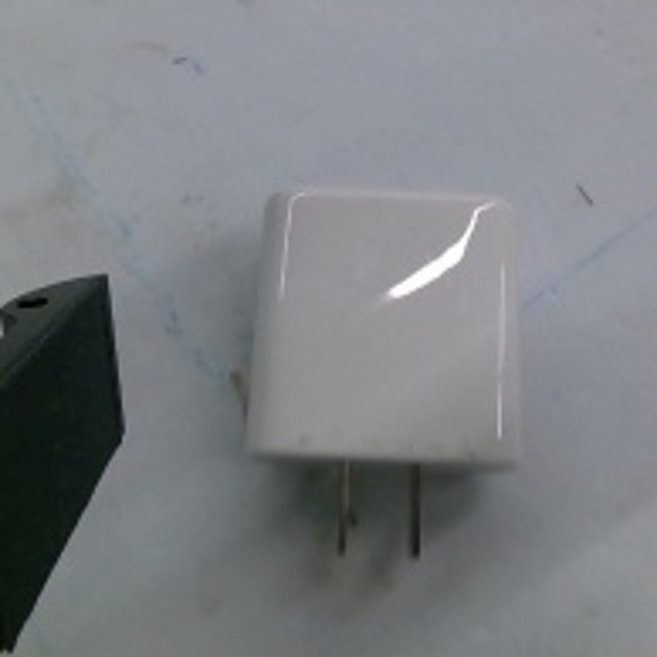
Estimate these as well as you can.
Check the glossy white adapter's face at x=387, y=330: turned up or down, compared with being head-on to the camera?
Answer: Up.
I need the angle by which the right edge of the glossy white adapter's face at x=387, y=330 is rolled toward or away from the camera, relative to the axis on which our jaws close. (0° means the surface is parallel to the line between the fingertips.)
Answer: 0°.
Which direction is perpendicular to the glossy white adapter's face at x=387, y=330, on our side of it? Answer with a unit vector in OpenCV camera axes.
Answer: [-0.01, -0.27, -0.96]
